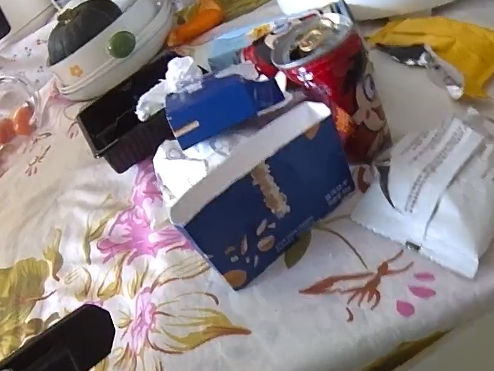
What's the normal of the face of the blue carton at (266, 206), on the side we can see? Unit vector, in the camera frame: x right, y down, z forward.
[0.46, 0.39, -0.80]
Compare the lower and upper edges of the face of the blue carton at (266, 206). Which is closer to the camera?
Upper.
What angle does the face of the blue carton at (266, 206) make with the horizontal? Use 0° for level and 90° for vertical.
90°.
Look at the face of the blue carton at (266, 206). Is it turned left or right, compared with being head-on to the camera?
Right.
